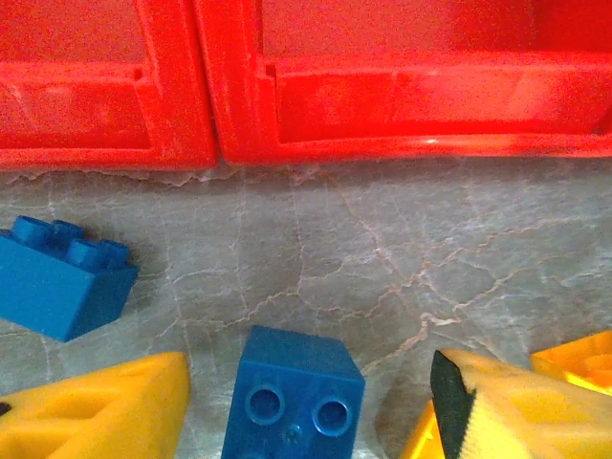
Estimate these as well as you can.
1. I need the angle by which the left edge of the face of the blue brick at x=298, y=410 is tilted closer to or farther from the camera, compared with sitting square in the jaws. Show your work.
Normal (right, down, forward): [0.06, -0.09, -0.99]
Line between the fingertips: [1.00, -0.02, -0.01]
Result: 5 degrees closer
